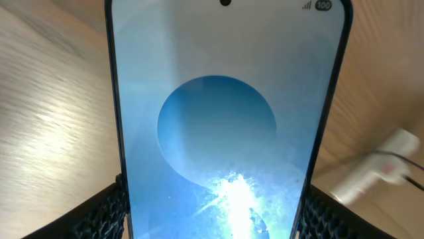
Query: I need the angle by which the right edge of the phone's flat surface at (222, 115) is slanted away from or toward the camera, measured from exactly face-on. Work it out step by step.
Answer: Normal (right, down, forward): [-0.06, 0.34, -0.94]
Result: 1 degree toward the camera
